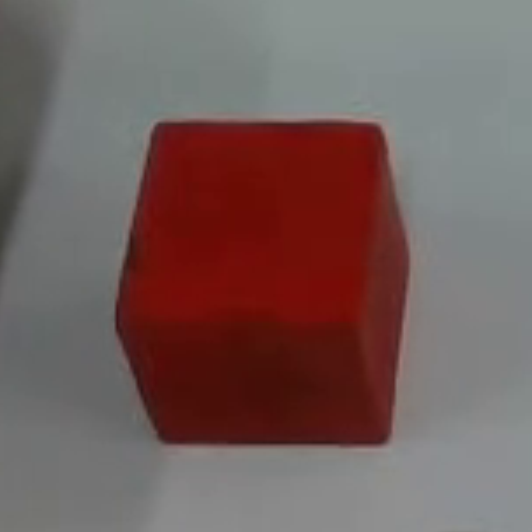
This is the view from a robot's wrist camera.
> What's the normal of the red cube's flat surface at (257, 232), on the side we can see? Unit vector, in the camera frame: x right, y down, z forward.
[-0.15, -0.57, -0.81]
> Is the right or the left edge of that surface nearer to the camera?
Right
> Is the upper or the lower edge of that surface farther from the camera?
Upper
